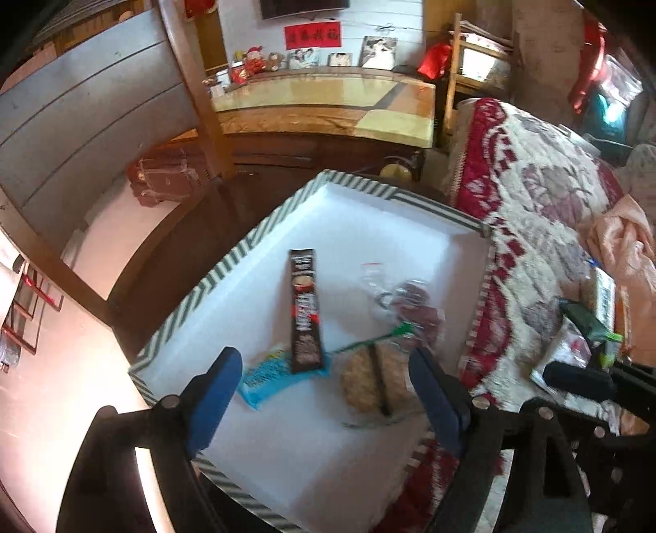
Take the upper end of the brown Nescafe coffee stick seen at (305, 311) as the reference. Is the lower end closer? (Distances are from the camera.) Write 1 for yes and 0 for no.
1

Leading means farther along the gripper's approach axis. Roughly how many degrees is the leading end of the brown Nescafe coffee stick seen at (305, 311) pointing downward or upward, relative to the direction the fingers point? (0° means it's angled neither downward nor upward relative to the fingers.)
28 degrees upward.

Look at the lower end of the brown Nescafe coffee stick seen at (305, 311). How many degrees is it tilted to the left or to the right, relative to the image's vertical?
3 degrees to the right.

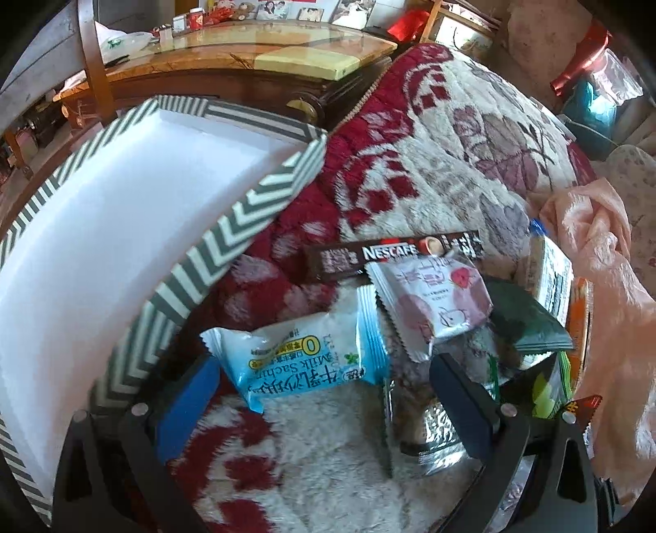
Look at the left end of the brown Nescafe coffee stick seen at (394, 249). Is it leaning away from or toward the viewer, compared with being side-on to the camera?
Toward the viewer.

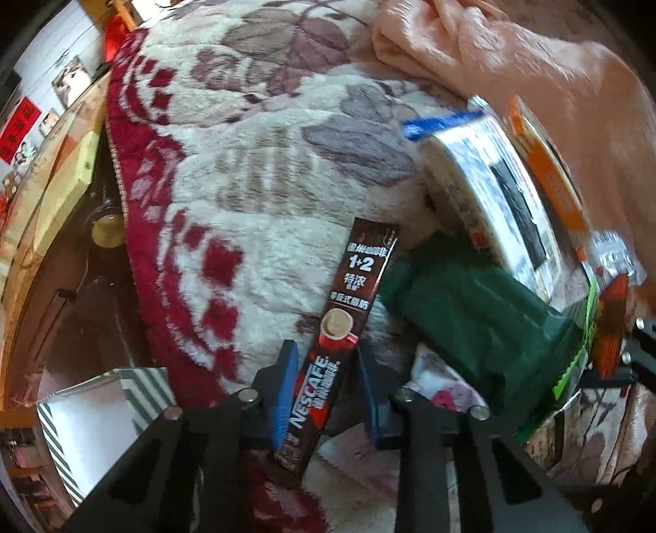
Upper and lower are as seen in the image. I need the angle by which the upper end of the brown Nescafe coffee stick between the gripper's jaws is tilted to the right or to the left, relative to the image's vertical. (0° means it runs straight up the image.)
19 degrees to the right.

